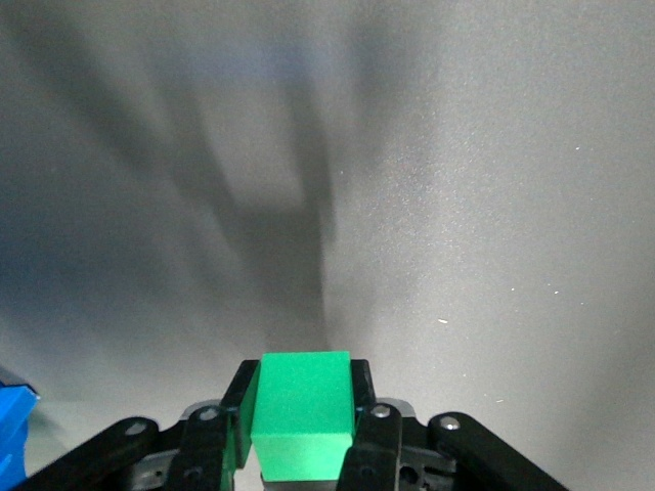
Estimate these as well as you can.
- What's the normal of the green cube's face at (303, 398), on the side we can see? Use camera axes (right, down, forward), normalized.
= [-0.02, -0.78, -0.62]
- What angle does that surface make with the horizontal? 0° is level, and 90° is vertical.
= 88 degrees.
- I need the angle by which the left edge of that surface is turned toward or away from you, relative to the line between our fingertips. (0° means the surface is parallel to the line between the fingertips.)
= 0 degrees.
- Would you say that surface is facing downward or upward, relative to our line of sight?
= Up.
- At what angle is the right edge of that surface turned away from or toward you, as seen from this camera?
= Toward by 4 degrees.
